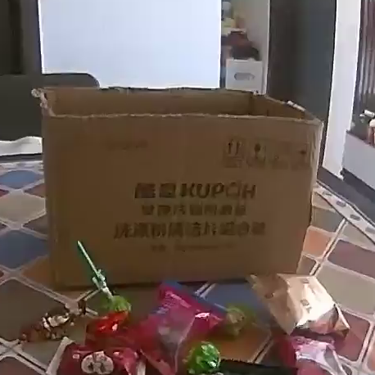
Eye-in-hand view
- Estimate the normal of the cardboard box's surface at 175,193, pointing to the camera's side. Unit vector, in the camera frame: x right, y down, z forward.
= x=0.26, y=0.36, z=-0.90
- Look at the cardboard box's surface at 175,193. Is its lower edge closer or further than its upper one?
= Further.
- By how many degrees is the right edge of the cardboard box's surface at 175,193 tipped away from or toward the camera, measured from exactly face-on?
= 15 deg away from the camera.
